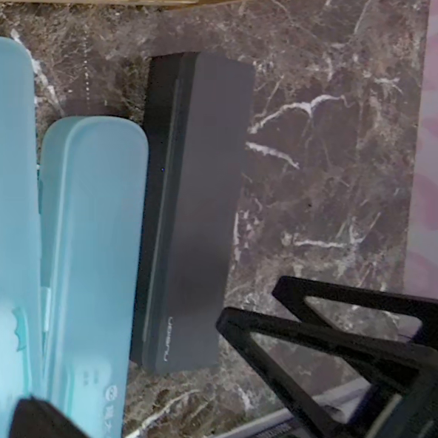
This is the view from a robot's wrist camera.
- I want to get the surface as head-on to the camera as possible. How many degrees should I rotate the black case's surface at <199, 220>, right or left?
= turn it left by 64°
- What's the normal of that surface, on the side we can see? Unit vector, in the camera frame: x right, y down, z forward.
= (0.90, 0.15, -0.42)
